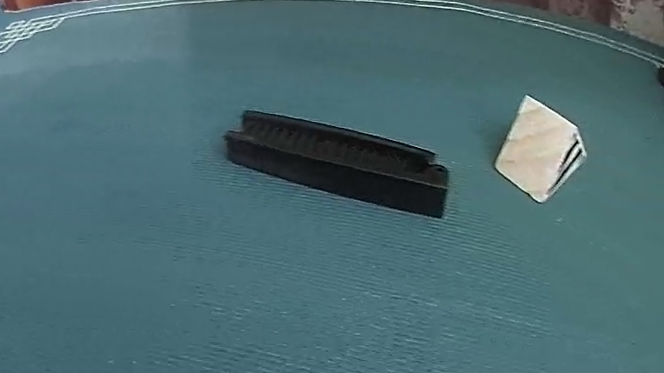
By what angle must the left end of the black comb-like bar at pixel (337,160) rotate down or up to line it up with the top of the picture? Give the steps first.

Ends: left (224,132); right (447,196)
Result: Turn it 16° down.

